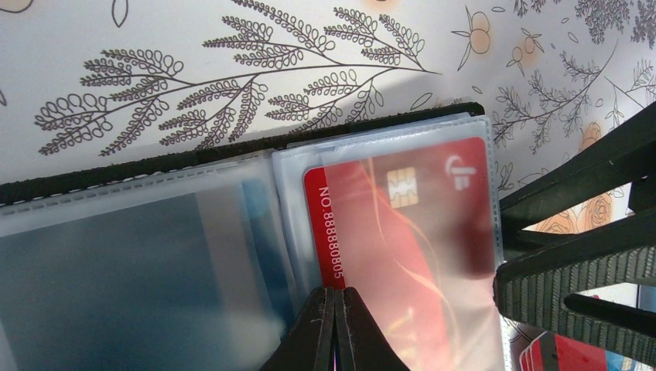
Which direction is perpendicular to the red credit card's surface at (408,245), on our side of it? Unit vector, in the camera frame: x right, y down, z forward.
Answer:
(0.23, 0.15, -0.96)
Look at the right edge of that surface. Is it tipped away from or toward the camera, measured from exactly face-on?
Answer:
away
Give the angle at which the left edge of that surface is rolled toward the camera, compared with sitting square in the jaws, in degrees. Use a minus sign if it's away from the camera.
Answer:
15
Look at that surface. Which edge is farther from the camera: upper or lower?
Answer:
lower
